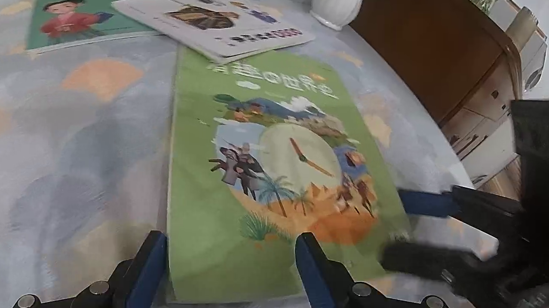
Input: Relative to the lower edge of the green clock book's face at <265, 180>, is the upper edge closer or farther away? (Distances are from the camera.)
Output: farther away
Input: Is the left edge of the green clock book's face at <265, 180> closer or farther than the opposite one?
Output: closer
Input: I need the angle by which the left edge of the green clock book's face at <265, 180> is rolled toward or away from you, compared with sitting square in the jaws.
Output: 14° toward
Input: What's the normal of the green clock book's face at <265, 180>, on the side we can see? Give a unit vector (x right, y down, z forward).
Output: x=0.38, y=-0.60, z=-0.70
